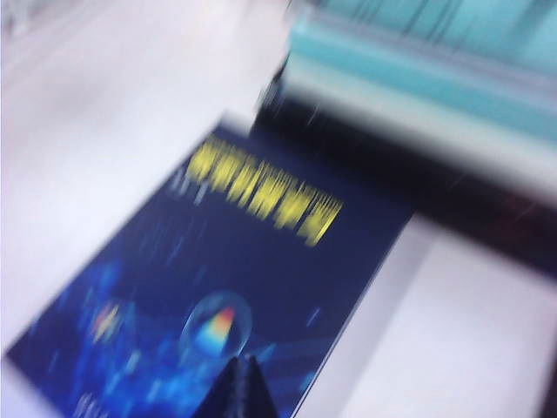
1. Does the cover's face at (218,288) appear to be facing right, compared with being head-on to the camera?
no
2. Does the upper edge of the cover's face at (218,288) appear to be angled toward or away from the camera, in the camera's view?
away
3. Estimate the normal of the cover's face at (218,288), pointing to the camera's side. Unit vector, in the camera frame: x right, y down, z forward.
x=-0.12, y=-0.48, z=-0.87
